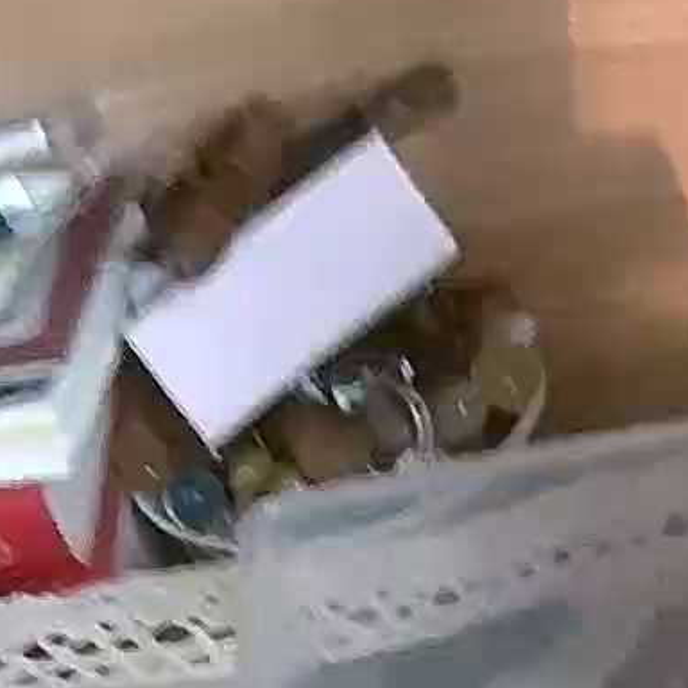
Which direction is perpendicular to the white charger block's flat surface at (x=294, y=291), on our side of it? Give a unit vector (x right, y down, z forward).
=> x=0.05, y=0.23, z=-0.97
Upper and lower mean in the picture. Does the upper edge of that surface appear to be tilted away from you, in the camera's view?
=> no
